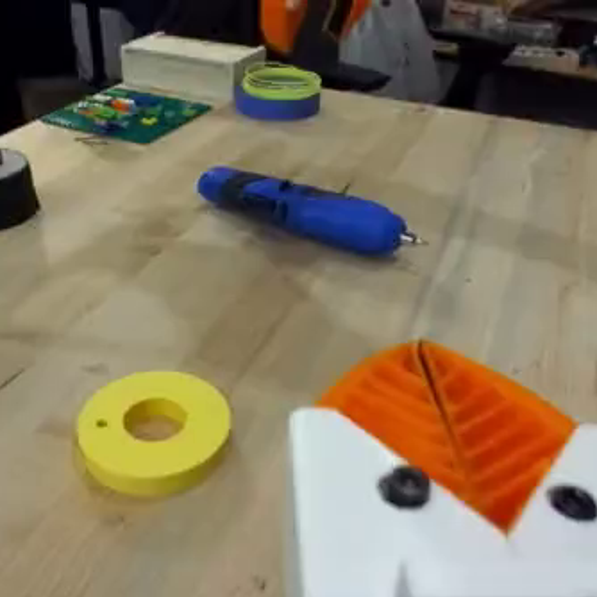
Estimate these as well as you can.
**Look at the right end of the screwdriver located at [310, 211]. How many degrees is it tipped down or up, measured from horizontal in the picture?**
down by 16°

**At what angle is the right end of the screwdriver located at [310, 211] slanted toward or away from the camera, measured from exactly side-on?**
toward by 27°

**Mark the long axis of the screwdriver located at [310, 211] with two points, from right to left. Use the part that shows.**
[422, 242] and [199, 179]

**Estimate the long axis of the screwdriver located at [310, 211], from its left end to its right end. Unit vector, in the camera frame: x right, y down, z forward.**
[0.86, 0.31, -0.41]

